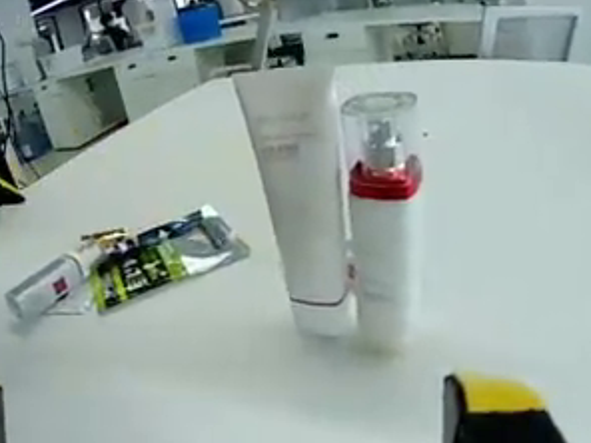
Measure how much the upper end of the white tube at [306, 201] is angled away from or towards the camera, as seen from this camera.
Towards by 27°.
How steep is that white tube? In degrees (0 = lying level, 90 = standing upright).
86°.
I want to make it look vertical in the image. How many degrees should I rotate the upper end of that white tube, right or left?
Turn it right by 9°.
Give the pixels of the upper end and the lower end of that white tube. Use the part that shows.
[281, 66] and [325, 336]
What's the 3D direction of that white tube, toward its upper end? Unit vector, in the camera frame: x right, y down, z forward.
[-0.15, -0.88, -0.45]
